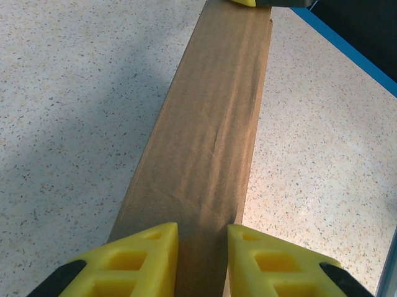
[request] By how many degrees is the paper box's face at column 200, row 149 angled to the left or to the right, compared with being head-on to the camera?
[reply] 2 deg to the right
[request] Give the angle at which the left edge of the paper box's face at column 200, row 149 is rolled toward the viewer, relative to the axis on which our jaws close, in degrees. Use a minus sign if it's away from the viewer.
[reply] 2
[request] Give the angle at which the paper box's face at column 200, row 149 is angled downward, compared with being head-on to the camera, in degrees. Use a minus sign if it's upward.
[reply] -29
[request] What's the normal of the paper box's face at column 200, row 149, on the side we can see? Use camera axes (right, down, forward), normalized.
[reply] x=0.02, y=-0.49, z=-0.87
